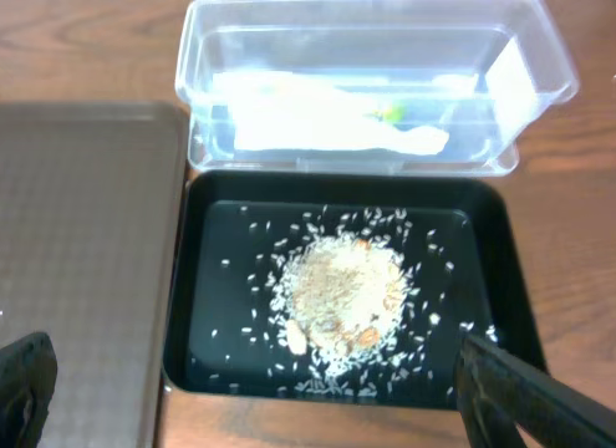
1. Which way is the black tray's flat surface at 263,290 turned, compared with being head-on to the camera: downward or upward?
upward
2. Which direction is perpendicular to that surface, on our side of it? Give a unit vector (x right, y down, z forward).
x=0.09, y=-0.45, z=-0.89
